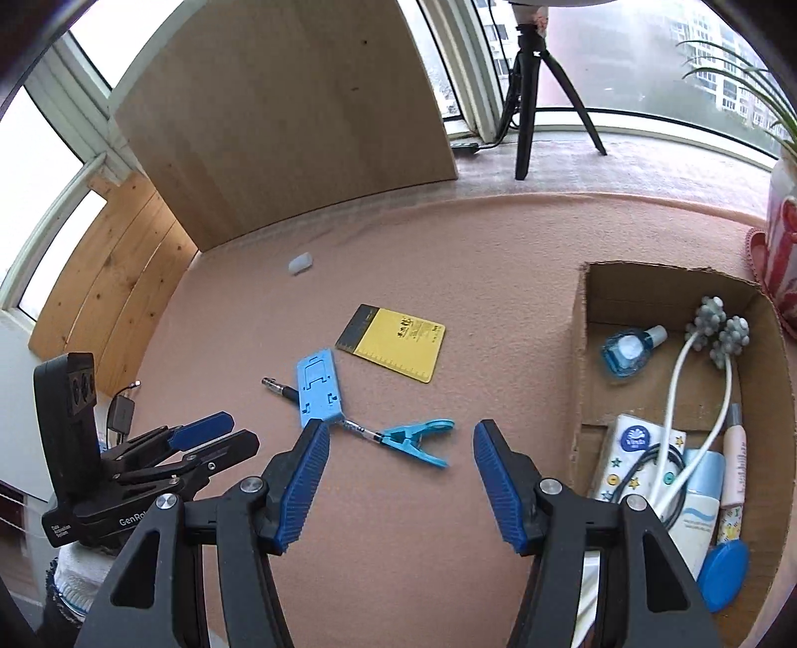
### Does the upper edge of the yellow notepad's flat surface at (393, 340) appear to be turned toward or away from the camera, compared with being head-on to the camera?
Away.

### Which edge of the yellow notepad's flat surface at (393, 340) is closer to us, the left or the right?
Right.

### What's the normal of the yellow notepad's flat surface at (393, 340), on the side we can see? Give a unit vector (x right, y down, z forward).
x=-0.35, y=-0.50, z=-0.79

